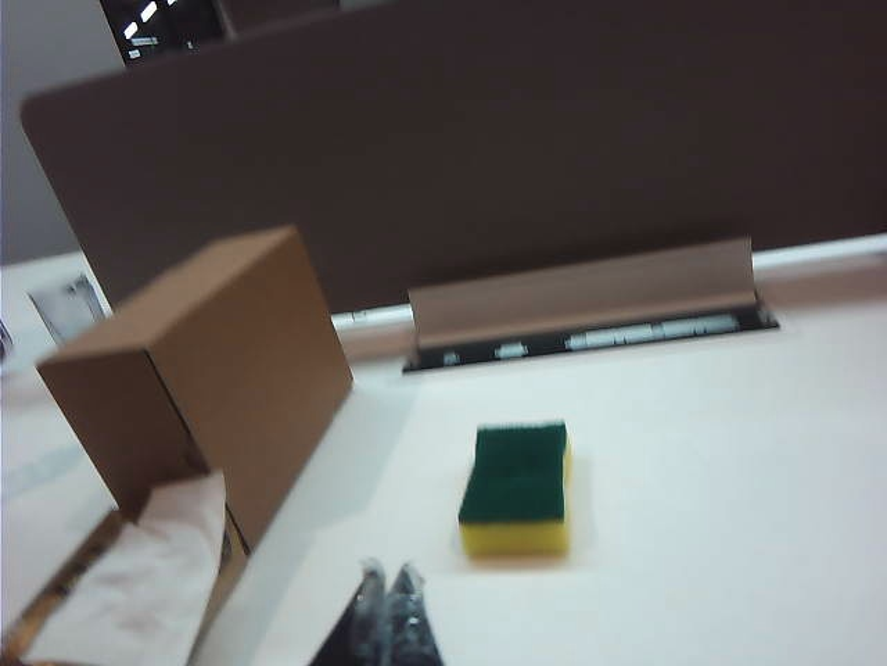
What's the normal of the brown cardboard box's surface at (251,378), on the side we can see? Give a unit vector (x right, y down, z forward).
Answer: [0.95, -0.14, -0.29]
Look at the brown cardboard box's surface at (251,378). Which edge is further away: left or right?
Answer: the right edge
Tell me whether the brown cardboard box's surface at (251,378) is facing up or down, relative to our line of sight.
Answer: up
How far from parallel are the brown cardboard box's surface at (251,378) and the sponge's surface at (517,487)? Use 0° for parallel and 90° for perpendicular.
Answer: 87 degrees
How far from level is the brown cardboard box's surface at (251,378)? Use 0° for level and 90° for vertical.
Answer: 88 degrees
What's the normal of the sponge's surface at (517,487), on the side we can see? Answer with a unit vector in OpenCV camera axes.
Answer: [-0.21, -0.89, -0.42]
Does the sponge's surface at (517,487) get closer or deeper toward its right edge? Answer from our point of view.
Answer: closer
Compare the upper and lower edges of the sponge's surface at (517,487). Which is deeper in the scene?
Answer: the upper edge
